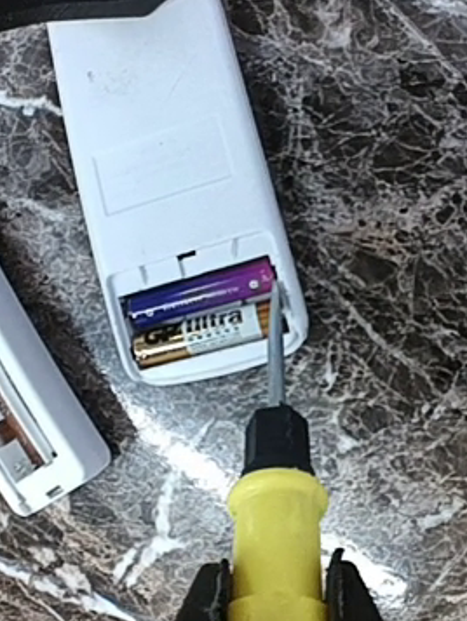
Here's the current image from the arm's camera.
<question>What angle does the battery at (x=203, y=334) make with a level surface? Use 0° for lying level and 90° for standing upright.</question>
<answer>3°</answer>
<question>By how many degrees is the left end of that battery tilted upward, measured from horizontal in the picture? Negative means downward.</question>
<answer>-16</answer>
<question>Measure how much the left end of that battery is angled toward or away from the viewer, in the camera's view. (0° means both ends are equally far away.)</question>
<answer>15° away</answer>
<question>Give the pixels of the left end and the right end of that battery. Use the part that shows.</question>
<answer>(x=133, y=354) and (x=272, y=315)</answer>
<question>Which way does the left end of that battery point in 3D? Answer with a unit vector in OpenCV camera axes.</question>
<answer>x=-0.94, y=0.27, z=0.19</answer>
